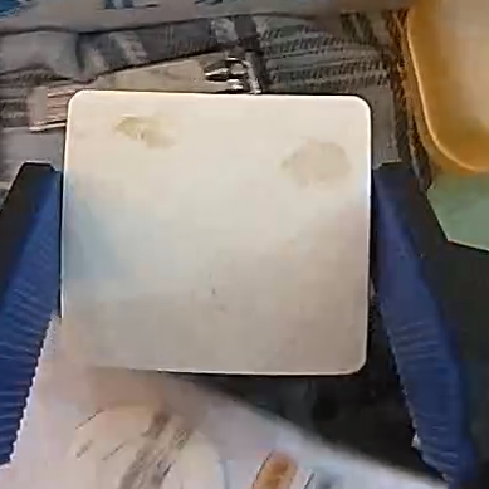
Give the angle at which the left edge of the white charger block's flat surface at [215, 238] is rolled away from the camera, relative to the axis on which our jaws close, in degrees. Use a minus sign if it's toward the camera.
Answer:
5
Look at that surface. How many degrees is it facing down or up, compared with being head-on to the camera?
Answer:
down by 3°
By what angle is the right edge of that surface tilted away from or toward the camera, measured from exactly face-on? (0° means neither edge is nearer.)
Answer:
toward by 4°
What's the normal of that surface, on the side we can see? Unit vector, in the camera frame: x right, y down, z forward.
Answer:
[-0.04, 0.06, -1.00]
